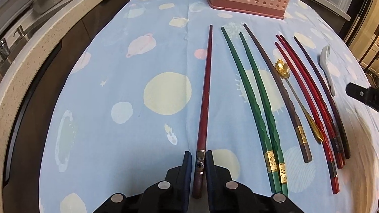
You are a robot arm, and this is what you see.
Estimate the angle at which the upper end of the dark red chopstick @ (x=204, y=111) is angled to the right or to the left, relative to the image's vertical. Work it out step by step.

Ends: upper (x=211, y=24); lower (x=196, y=198)
Result: Right by 5 degrees

